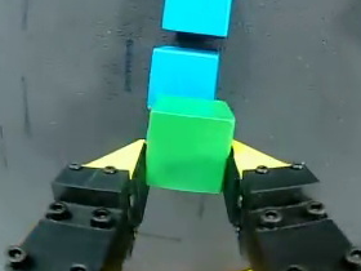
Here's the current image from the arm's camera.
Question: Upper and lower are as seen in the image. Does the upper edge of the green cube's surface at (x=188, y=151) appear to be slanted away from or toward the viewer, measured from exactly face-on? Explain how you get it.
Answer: Normal (right, down, forward): (-0.08, 0.21, -0.97)
Result: Toward the viewer.

